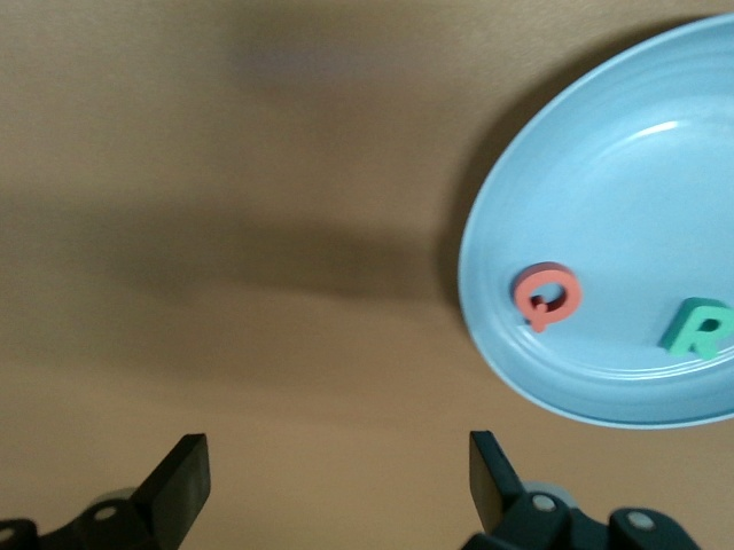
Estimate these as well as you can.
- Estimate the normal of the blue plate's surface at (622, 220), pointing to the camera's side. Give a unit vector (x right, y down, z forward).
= [-0.09, 0.47, -0.88]
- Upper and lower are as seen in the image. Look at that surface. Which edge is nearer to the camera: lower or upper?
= The upper edge
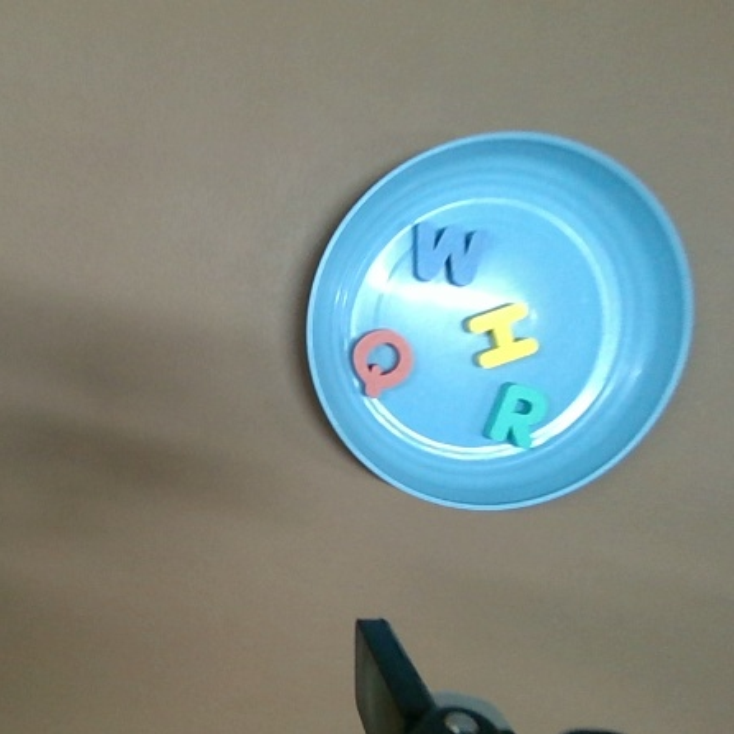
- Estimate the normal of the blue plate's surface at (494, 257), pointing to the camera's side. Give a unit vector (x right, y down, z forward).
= [0.18, 0.10, -0.98]
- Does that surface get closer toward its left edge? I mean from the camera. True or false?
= True
